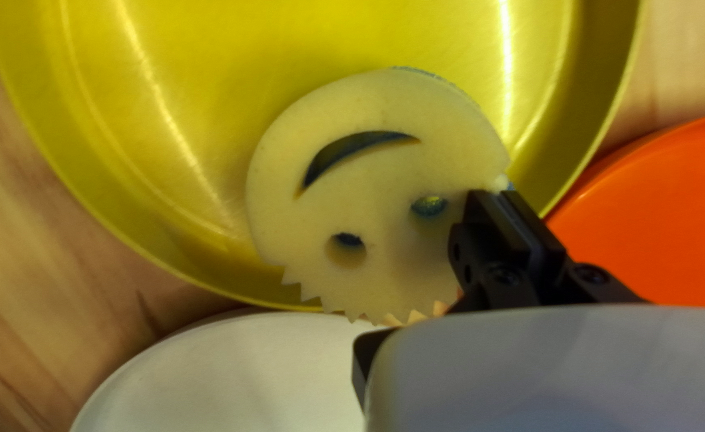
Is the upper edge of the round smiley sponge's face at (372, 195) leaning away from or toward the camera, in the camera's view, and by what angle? 24 deg toward
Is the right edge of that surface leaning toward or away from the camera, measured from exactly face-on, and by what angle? 2 deg away
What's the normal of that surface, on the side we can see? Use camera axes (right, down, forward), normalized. (0.00, 0.46, -0.89)
